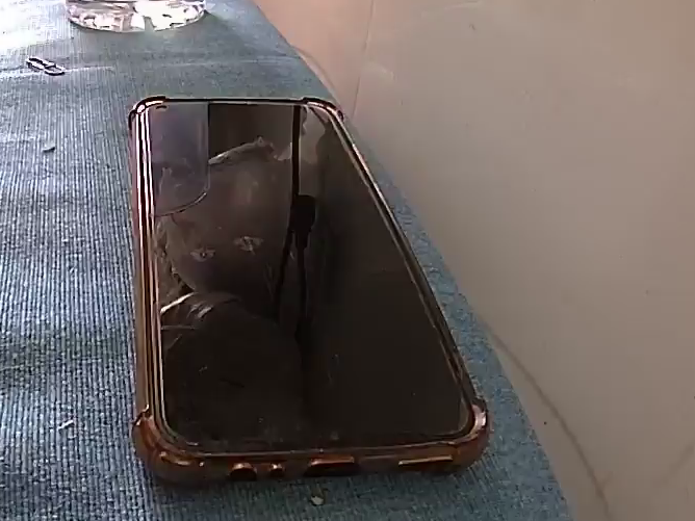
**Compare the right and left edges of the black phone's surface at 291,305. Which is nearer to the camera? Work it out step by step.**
Normal (right, down, forward): [0.17, -0.76, -0.62]
Result: left

